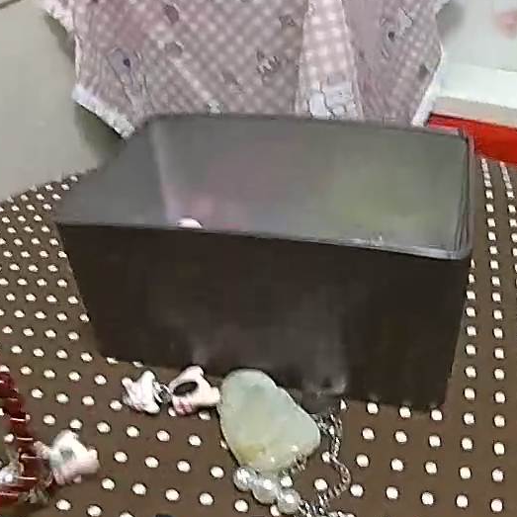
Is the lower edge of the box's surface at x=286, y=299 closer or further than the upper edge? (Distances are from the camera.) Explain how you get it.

Normal (right, down, forward): [-0.27, 0.57, -0.77]
Result: further

